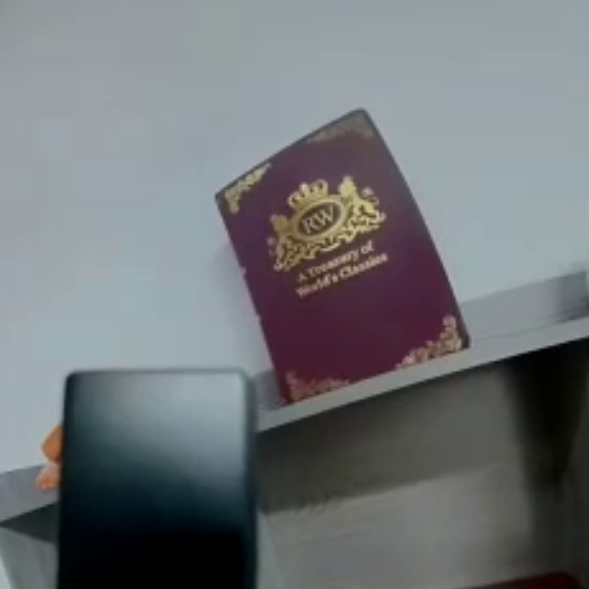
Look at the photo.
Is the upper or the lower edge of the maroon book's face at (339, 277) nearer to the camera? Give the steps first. Normal (right, down, forward): x=-0.39, y=-0.23, z=-0.89
Result: Lower
